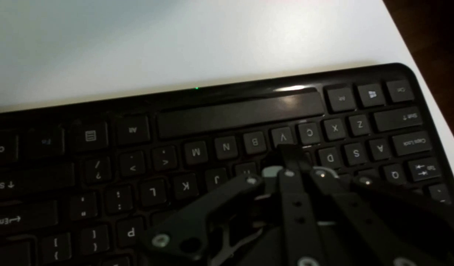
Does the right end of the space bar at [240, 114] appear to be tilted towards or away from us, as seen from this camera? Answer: Away from us
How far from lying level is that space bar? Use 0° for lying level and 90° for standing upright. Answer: 0°
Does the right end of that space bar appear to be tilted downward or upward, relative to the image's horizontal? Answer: Upward
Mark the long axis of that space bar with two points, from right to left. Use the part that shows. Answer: [323, 101] and [158, 127]
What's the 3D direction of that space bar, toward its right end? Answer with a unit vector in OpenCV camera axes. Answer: [0.98, -0.17, 0.12]
